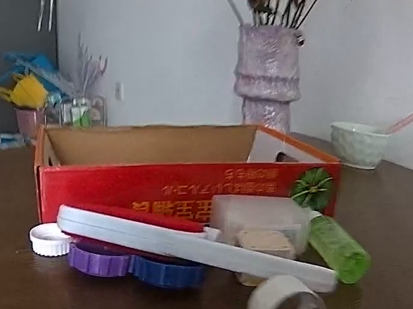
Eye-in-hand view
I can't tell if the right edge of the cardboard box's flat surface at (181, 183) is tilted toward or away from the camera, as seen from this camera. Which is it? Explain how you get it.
Normal (right, down, forward): x=0.33, y=0.24, z=-0.91
Result: away

